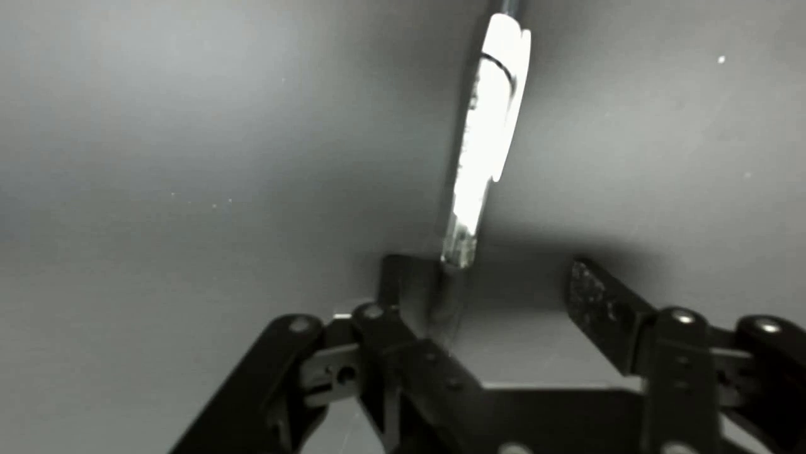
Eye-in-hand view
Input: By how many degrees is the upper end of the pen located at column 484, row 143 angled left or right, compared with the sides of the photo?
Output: 14 degrees right
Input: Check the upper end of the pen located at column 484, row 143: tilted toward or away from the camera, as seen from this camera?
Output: toward the camera
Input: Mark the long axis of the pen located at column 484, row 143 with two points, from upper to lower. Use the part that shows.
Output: column 518, row 0 and column 453, row 270
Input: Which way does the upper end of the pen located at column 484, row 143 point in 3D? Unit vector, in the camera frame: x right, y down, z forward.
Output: (0.17, -0.91, -0.39)
